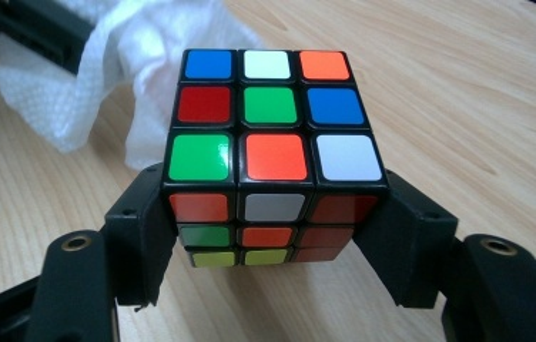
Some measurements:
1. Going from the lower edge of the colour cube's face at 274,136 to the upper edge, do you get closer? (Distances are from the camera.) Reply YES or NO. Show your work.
Normal (right, down, forward): x=0.10, y=-0.56, z=-0.82
Result: NO
